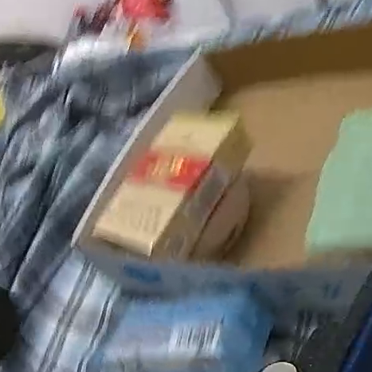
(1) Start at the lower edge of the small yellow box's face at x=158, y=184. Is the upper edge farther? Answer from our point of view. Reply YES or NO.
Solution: YES
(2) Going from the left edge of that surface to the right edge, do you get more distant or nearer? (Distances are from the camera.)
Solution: Nearer.
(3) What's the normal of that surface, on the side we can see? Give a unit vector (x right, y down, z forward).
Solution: [-0.49, -0.66, -0.57]
